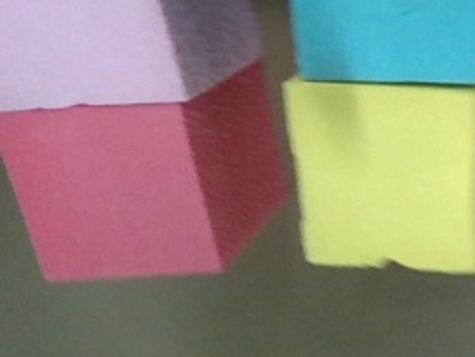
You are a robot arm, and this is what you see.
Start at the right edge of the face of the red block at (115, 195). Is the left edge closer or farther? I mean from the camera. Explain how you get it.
Normal (right, down, forward): (-0.39, 0.38, -0.84)
Result: Farther

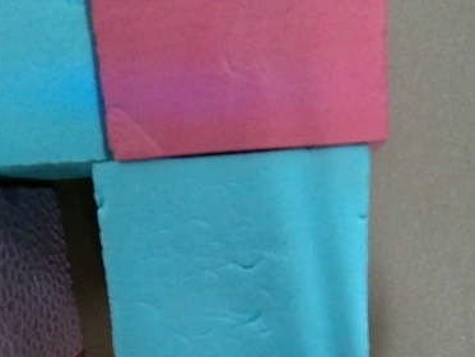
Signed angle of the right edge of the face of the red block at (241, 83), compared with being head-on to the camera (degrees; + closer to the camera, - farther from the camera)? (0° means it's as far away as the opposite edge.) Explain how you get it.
Normal (right, down, forward): (-0.18, 0.00, -0.98)
Result: 10

